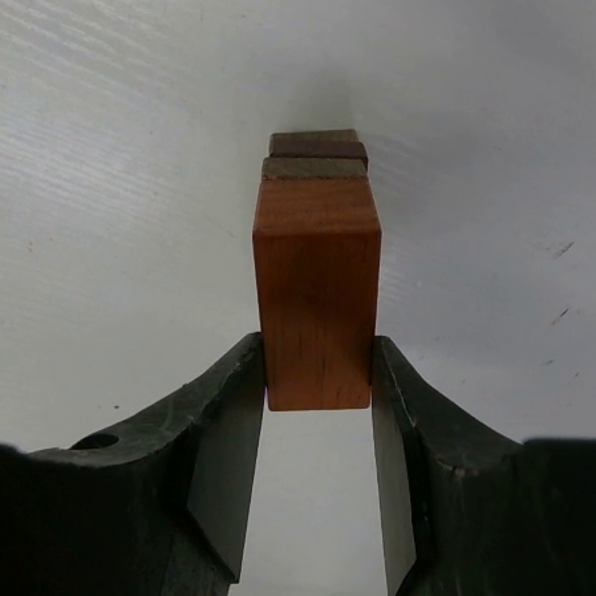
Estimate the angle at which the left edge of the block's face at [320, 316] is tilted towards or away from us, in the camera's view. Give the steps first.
Normal (right, down, forward): [0.00, 0.56, -0.83]
Result: 2 deg towards
